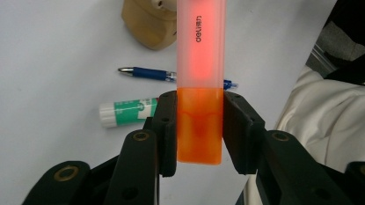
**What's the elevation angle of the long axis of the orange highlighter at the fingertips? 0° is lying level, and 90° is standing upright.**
17 degrees

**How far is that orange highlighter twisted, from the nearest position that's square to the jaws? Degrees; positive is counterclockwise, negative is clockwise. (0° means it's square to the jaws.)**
-2

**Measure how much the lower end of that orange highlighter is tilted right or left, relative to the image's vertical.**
3 degrees left

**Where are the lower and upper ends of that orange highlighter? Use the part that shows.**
<196, 163> and <204, 0>

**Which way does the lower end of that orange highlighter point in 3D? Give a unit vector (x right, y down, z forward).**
x=-0.03, y=0.99, z=0.14

